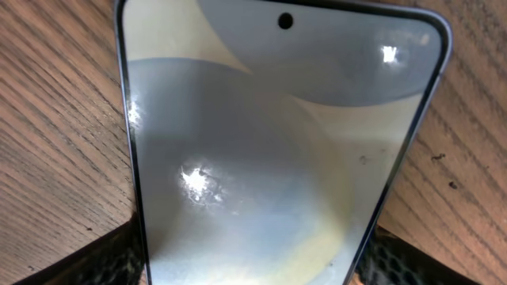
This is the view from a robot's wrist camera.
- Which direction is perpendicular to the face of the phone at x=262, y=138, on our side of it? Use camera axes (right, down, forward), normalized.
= [-0.02, 0.46, -0.89]
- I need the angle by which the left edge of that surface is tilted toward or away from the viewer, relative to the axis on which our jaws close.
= 1 degree away
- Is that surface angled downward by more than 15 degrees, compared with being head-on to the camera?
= Yep
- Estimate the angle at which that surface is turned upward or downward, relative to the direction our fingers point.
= 1 degree down
